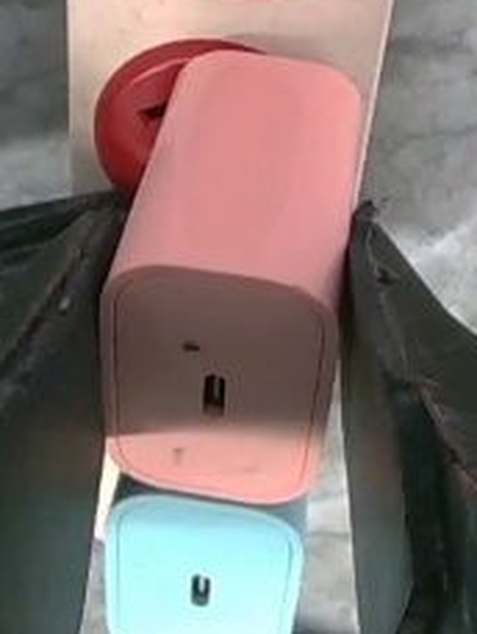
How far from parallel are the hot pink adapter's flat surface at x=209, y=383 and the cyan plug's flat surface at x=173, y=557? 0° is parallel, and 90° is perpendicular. 1°
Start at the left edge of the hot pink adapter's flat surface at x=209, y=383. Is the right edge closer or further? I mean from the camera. closer
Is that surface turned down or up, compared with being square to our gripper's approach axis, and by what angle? up by 20°
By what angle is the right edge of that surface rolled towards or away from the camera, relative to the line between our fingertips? towards by 7°
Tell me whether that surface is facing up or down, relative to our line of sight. down
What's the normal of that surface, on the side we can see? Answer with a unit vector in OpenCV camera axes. x=-0.15, y=0.65, z=-0.74
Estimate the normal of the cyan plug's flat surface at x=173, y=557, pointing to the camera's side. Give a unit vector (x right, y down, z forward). x=-0.12, y=0.66, z=-0.74
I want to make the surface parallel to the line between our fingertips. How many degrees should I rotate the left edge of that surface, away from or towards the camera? turn it towards the camera by 5°
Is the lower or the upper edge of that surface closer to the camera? upper
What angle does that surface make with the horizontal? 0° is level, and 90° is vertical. 3°
